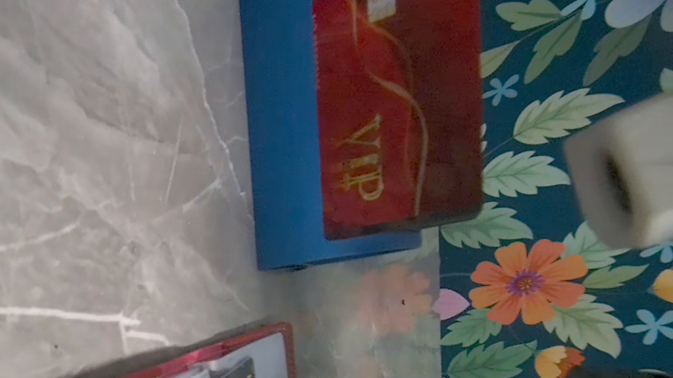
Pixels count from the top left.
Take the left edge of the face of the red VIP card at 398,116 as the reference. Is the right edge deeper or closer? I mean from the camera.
deeper
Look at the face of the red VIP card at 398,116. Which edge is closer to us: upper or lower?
lower
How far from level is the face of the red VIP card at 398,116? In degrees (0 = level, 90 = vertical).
62 degrees
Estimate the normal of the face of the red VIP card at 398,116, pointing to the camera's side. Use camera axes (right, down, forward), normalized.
(0.19, -0.19, -0.96)
